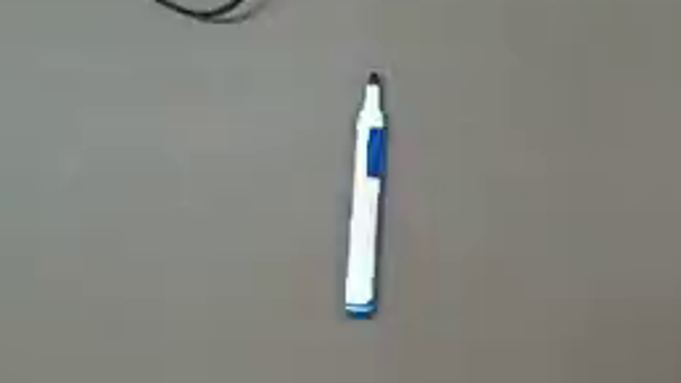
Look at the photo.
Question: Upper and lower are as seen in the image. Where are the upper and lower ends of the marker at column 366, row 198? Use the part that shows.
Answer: column 374, row 75 and column 359, row 318

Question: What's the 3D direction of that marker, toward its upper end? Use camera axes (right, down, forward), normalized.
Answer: x=0.07, y=-1.00, z=0.02

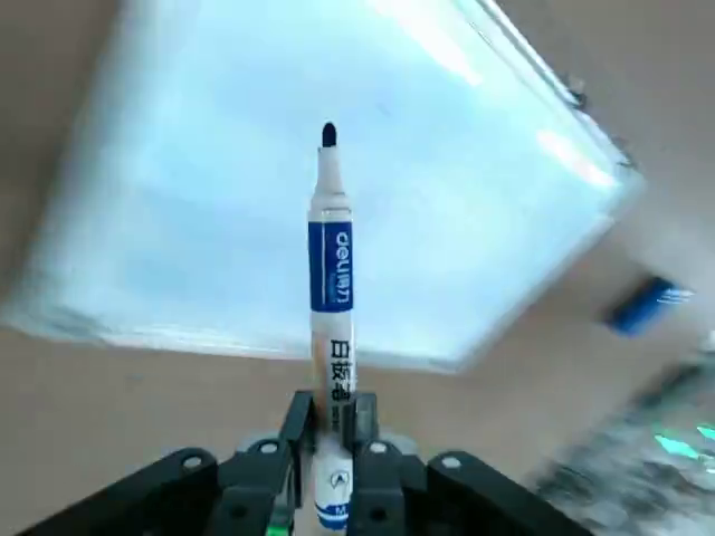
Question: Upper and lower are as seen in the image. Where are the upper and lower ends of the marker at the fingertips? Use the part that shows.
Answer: column 328, row 123 and column 334, row 530

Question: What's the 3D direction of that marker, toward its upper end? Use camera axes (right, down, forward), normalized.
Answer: x=0.00, y=-0.99, z=-0.17

